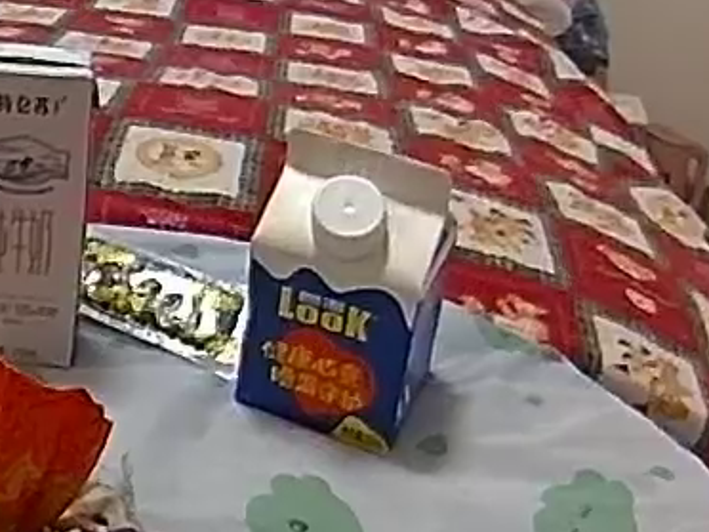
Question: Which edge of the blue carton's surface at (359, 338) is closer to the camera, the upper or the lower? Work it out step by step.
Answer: Normal (right, down, forward): x=-0.28, y=0.39, z=-0.88
Result: Upper

